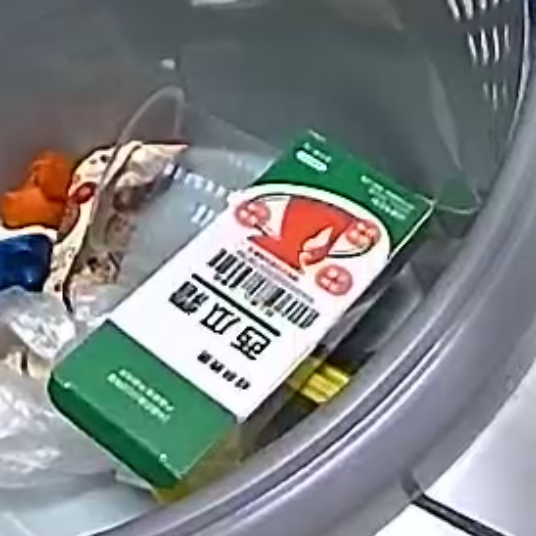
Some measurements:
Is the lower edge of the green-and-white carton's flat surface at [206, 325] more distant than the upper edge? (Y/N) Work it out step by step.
Normal (right, down, forward): x=0.05, y=-0.39, z=-0.92
Result: N
